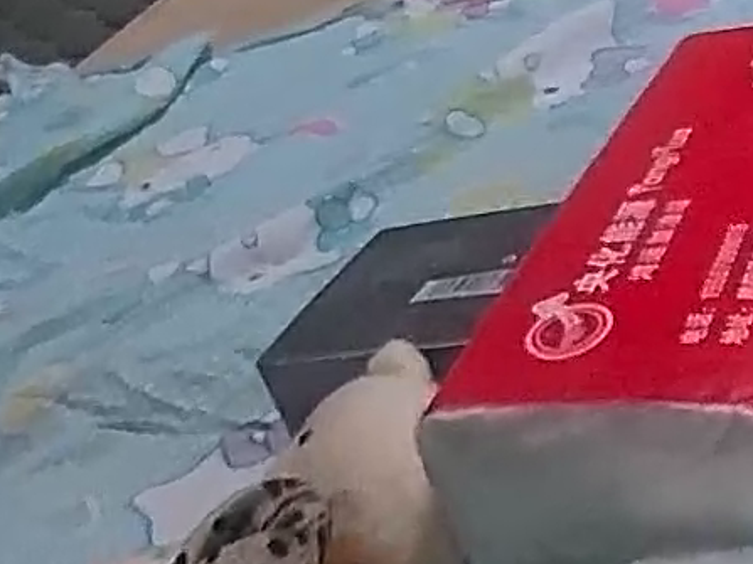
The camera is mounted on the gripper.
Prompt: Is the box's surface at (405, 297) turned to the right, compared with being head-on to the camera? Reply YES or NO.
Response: NO

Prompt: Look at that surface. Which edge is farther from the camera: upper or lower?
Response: upper

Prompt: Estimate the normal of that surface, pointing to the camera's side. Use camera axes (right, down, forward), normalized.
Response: (-0.37, -0.85, -0.37)

